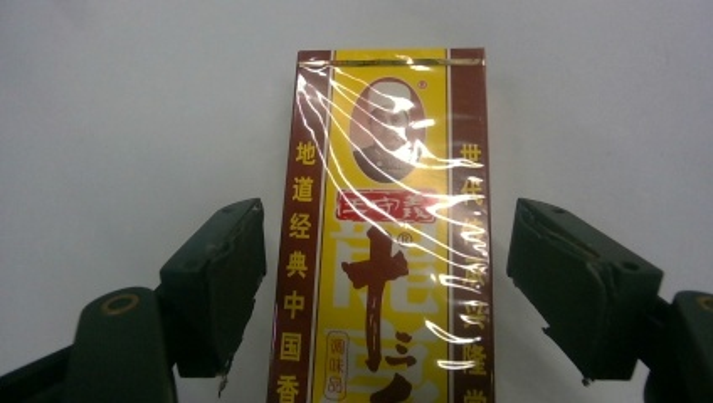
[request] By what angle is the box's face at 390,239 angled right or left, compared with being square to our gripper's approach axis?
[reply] 6° left
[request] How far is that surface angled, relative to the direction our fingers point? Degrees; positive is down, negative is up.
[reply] -31
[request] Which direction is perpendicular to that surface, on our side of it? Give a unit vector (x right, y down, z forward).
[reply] [-0.08, -0.22, -0.97]
